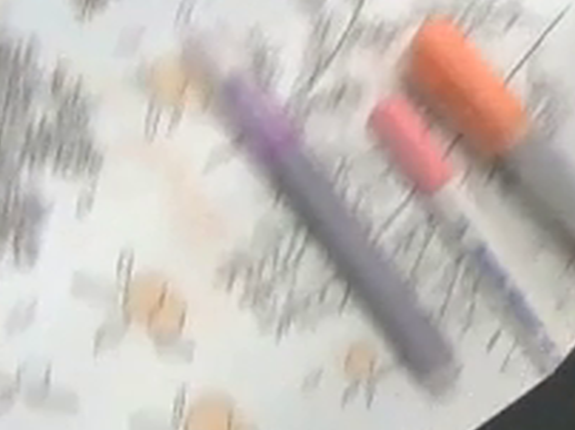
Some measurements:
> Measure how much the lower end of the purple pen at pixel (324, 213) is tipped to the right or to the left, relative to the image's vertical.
36° to the right
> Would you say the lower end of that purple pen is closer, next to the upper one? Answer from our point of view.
Yes
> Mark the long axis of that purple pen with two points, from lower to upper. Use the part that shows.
(444, 378) and (199, 39)
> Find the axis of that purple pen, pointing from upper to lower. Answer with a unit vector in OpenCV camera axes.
[0.56, 0.82, -0.17]
